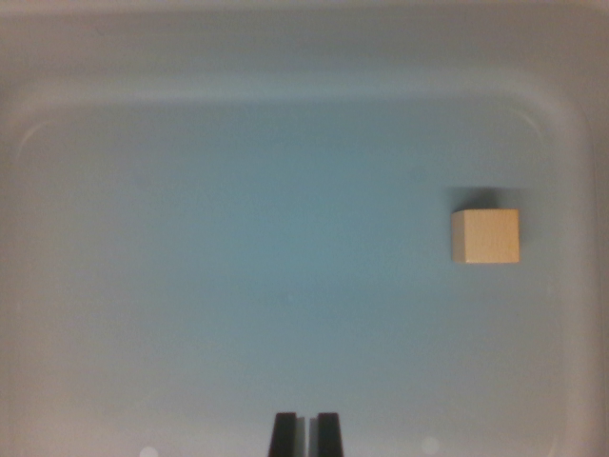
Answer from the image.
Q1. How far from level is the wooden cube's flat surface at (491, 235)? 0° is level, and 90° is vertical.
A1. 1 degree.

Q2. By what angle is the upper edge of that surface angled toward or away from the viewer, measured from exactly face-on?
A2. Away from the viewer by 1 degree.

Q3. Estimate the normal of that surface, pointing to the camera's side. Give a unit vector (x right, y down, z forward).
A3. [-0.01, -0.02, -1.00]

